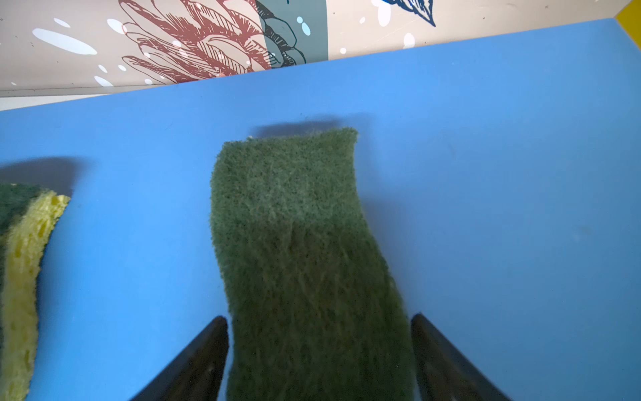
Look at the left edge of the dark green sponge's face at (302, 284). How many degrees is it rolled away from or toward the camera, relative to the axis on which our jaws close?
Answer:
Away by 2 degrees
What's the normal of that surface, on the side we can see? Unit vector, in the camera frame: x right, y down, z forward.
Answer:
(-0.03, -0.32, -0.95)
